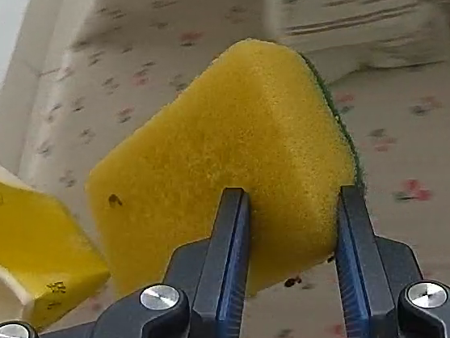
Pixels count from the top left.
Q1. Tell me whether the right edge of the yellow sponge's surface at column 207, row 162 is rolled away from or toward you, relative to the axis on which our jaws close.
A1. toward

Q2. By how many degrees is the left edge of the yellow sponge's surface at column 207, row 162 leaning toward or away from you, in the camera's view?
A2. 42° away

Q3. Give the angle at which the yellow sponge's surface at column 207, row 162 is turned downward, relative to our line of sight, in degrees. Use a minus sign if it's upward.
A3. 2

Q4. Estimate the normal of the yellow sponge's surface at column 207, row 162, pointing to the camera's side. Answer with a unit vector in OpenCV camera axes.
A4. x=-0.65, y=0.04, z=-0.76

